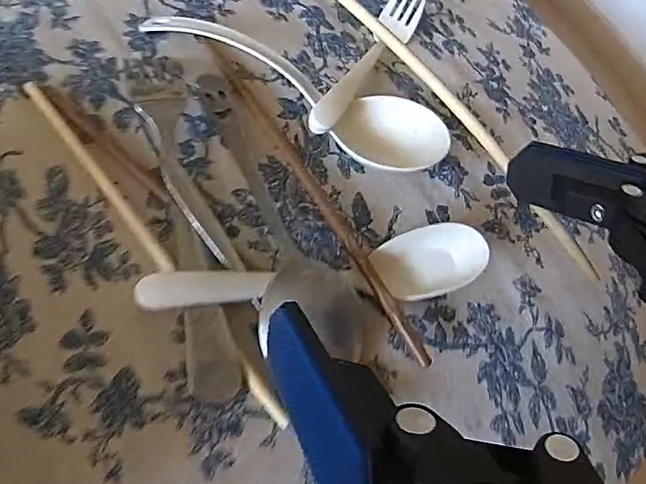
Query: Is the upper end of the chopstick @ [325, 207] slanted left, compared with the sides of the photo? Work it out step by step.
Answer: Ends: upper [212, 52]; lower [427, 367]
Result: yes
